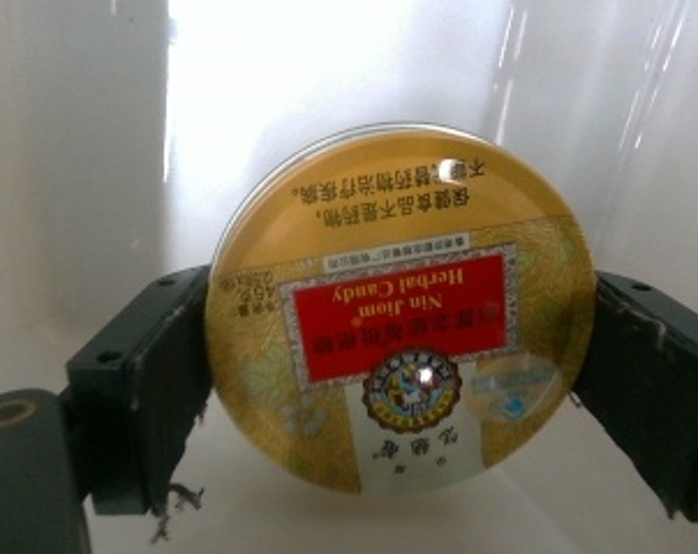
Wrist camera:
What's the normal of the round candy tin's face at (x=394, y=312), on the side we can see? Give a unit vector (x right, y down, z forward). (0.08, 0.29, -0.95)
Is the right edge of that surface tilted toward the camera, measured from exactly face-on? no
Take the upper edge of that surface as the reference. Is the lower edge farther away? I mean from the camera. yes
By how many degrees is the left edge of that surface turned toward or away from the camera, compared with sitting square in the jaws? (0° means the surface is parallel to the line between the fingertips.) toward by 4 degrees
